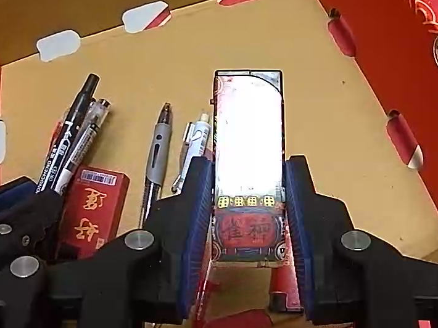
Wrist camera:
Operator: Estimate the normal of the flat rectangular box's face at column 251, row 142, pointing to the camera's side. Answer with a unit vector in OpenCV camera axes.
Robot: [-0.06, -0.19, -0.98]
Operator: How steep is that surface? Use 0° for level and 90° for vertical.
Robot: 9°
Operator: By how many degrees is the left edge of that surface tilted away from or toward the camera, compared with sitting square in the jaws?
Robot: 1° toward the camera
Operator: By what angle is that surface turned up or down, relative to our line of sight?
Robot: 14° up
